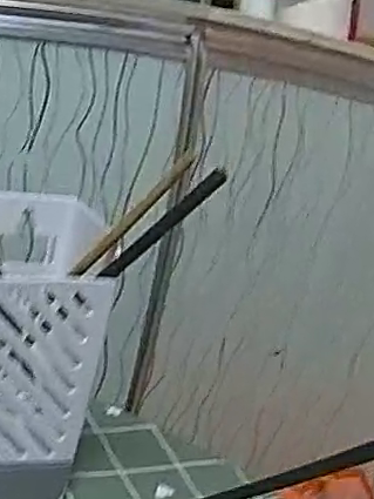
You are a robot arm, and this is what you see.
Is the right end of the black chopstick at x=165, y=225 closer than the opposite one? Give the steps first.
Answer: Ends: right x=225, y=171; left x=104, y=278
Axis, left to right (right, down, forward): [0.71, -0.58, -0.40]
Result: yes
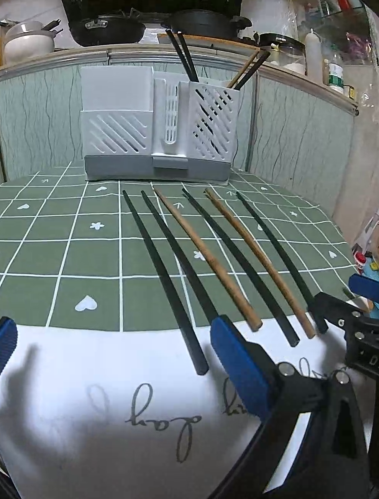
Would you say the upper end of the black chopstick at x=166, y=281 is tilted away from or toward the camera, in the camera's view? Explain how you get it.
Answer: Ends: upper x=123, y=190; lower x=204, y=374
Axis, lower to upper (right, down, forward): [-0.39, -0.60, 0.70]
Result: away
